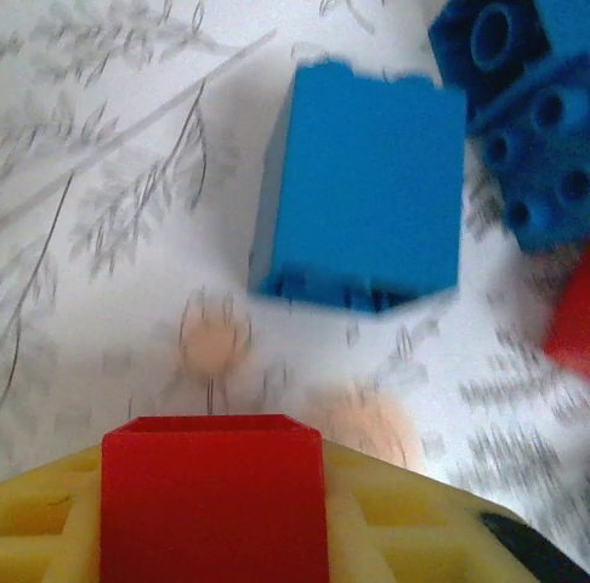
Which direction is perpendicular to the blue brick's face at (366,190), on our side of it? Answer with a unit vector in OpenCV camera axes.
[0.22, -0.19, -0.96]
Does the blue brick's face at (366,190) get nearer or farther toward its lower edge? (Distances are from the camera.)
Nearer.
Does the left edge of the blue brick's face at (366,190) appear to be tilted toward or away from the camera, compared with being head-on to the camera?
Toward.
